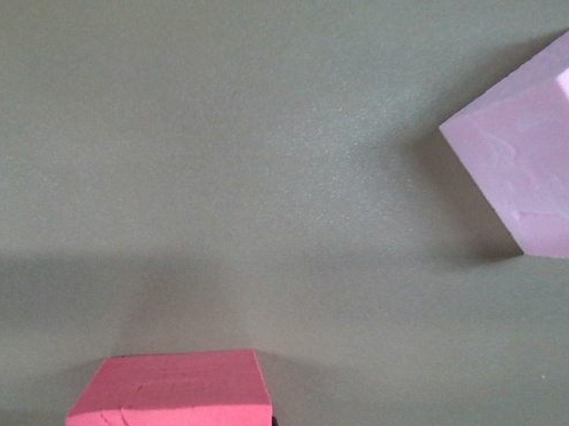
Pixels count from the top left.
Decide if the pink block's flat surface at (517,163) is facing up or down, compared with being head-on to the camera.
Down.
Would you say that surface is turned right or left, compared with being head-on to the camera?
Left.
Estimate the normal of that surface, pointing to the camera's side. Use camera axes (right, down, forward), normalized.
x=-0.80, y=0.59, z=-0.12
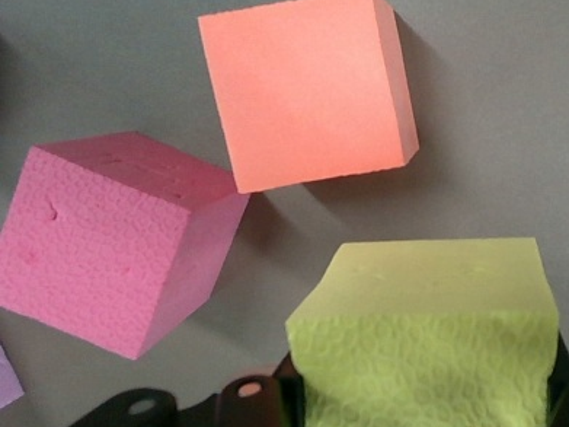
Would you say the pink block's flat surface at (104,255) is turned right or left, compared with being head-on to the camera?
Left.
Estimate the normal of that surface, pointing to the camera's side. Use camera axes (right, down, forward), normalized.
x=-0.30, y=0.19, z=-0.94
